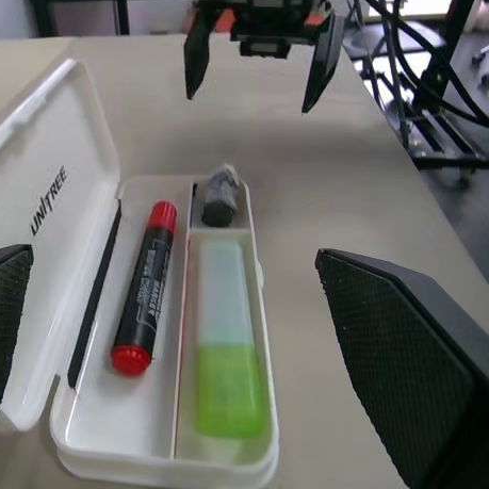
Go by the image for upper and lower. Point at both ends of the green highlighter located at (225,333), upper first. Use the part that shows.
(216,239) and (235,438)

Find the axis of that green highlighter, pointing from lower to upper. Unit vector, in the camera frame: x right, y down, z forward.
(-0.10, -0.59, 0.80)

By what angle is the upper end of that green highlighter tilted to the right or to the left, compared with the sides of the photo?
5° left

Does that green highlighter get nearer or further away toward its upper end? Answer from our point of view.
further away

